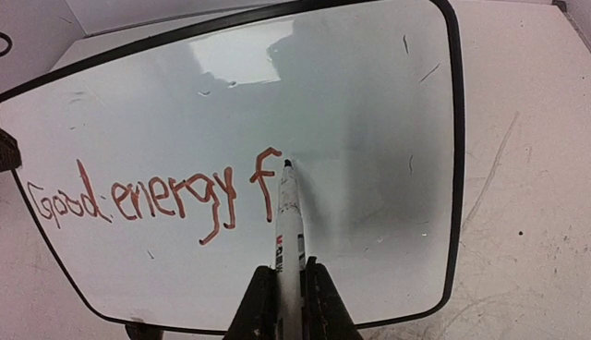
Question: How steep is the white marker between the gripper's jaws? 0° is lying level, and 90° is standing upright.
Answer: 29 degrees

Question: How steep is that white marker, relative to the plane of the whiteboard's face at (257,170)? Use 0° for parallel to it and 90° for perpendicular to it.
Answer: 85 degrees

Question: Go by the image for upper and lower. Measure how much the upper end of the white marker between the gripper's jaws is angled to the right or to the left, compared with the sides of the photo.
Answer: 0 degrees

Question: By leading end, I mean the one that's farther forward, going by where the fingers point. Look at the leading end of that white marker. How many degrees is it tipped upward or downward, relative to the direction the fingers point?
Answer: Downward by 8 degrees

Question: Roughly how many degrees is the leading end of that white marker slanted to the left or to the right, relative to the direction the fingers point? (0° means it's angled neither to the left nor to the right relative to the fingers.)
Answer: 0 degrees

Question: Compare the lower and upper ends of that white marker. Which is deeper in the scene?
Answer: The upper end

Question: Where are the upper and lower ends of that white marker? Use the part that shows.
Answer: (289,160) and (290,339)

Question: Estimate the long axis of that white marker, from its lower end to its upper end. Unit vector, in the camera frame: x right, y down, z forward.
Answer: [-0.02, -0.47, 0.88]

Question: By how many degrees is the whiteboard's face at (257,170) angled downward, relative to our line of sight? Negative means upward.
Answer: 26

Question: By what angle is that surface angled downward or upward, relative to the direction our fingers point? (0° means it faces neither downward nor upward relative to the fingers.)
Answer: Upward by 10 degrees

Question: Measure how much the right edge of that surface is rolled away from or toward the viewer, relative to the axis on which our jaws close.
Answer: Toward the viewer by 5 degrees

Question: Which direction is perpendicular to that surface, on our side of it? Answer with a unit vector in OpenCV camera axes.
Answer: [-0.07, 0.44, -0.90]

